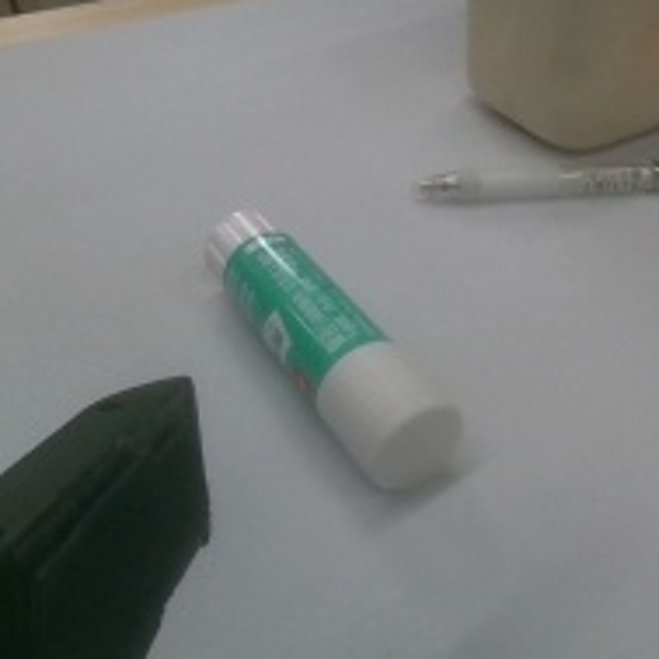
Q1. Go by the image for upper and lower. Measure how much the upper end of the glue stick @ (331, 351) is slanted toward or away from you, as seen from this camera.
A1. 42° away from me

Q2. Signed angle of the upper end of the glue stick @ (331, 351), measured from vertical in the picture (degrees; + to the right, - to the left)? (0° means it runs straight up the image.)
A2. -39

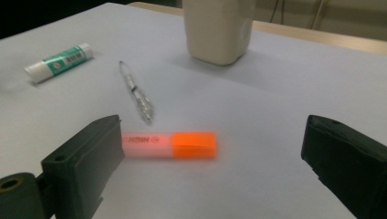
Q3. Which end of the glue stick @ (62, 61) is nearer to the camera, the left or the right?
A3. the left end

